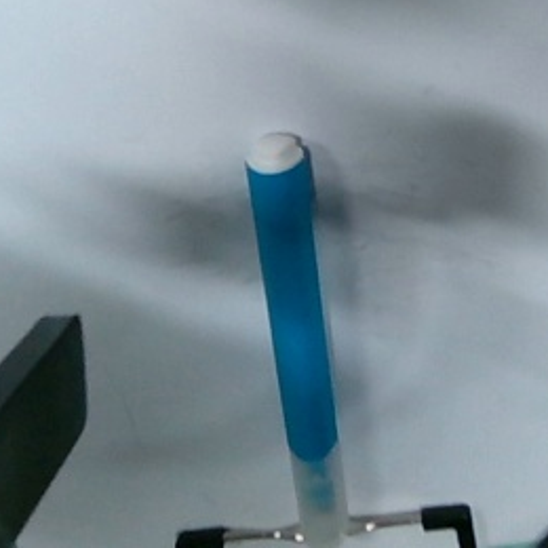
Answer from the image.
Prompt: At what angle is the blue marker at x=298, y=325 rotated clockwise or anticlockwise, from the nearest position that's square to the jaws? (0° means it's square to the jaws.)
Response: 4° anticlockwise

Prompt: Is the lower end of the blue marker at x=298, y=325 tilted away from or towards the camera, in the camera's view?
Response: Away

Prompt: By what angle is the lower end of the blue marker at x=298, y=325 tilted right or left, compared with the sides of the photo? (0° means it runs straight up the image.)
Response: 7° right

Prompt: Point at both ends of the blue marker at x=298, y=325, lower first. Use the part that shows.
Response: x=327, y=546 and x=273, y=133

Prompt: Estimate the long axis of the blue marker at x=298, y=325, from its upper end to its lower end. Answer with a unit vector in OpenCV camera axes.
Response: (0.13, 0.82, 0.55)

